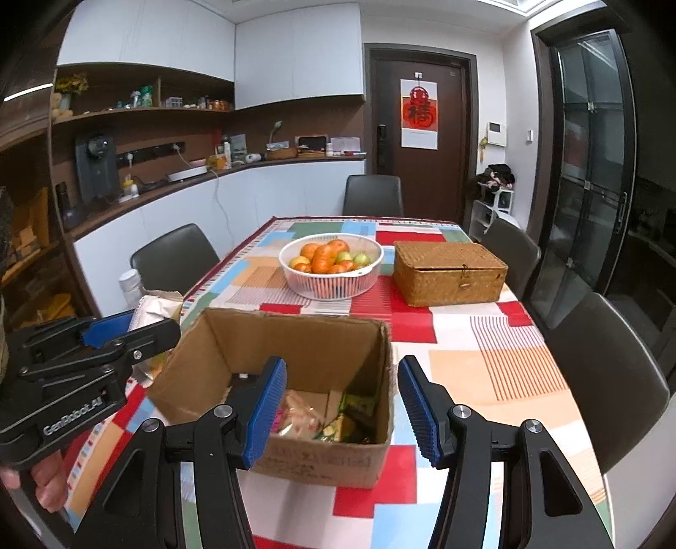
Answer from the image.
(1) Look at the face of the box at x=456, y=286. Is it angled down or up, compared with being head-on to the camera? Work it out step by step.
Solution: Normal (right, down, forward): x=0.03, y=0.44, z=-0.90
Result: Down
